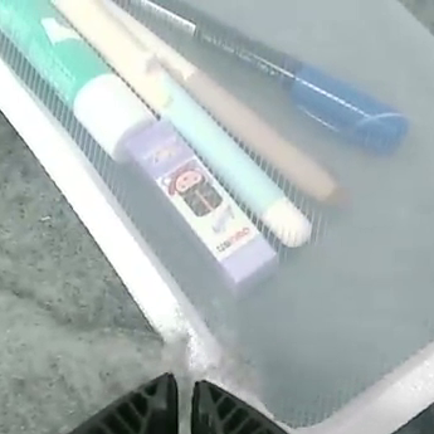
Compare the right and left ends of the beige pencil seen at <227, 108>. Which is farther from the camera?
the left end

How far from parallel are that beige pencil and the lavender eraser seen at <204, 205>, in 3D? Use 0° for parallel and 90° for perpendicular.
8°

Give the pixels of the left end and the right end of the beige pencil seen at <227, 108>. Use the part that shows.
<105, 4> and <337, 201>

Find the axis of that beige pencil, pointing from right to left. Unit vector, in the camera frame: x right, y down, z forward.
[-0.71, -0.63, 0.31]

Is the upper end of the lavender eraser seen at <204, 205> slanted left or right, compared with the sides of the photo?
left

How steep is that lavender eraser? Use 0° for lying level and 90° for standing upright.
5°

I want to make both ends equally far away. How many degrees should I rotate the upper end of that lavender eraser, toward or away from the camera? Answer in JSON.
{"turn": "toward", "degrees": 21}

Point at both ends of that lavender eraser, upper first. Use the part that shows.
<142, 127> and <262, 277>

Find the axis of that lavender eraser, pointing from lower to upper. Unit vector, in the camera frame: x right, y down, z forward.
[-0.60, -0.73, 0.33]

